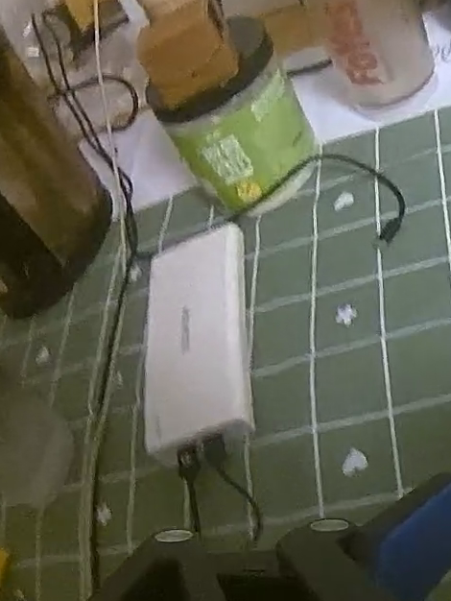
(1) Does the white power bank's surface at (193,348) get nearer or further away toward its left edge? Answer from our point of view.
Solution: Further away
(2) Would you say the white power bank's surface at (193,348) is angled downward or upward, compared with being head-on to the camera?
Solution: Up
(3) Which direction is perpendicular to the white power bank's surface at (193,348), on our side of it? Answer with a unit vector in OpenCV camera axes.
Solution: [-0.49, -0.55, -0.68]
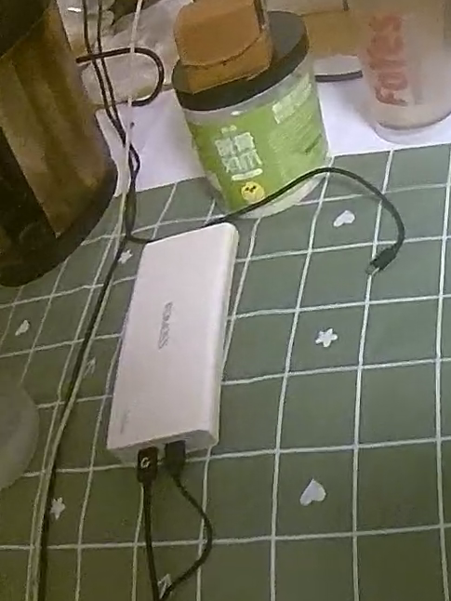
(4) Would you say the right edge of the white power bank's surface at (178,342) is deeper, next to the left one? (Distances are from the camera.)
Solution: No
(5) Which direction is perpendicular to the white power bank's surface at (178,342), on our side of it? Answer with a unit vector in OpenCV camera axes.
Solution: [-0.36, -0.62, -0.70]
